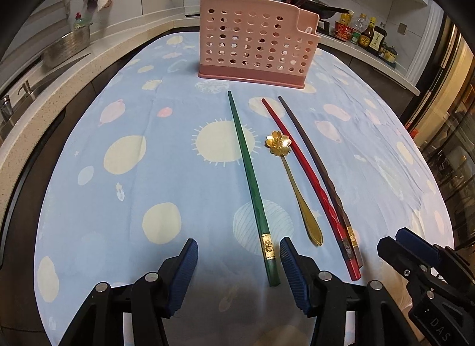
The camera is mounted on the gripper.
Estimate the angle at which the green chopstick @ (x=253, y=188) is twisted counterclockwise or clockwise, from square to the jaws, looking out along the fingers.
13° counterclockwise.
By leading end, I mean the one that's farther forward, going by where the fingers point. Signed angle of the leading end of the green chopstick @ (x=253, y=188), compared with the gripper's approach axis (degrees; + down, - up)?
-46
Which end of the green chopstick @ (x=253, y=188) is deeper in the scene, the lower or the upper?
Upper.
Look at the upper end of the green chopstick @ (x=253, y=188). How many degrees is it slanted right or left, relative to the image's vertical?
13° left.
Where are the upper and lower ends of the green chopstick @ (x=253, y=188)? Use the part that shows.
(x=228, y=90) and (x=275, y=286)
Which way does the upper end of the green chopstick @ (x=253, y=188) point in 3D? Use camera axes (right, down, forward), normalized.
[-0.16, -0.81, 0.57]
